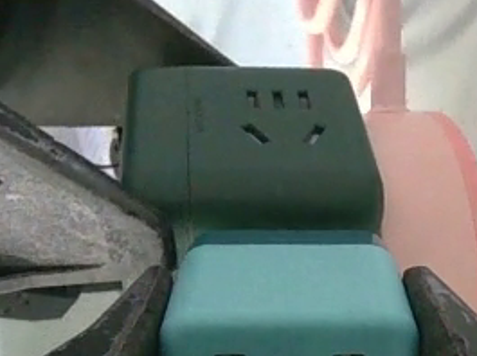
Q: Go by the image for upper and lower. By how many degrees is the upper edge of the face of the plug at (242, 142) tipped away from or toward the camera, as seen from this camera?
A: 53° away
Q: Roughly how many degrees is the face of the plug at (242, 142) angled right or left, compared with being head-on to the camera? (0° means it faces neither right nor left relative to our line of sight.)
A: 1° right
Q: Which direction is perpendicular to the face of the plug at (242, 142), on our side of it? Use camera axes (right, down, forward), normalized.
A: (0.01, -0.77, -0.64)
